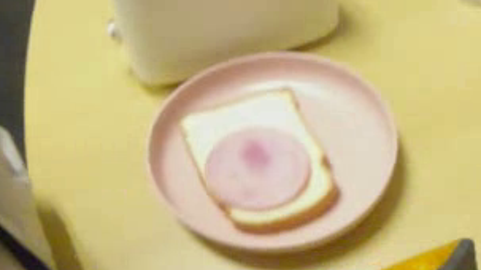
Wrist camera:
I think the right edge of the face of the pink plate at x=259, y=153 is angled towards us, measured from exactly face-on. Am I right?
yes

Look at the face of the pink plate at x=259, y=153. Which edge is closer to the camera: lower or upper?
lower

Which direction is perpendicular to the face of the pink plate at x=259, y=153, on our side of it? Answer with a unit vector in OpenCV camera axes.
(-0.22, -0.64, -0.74)

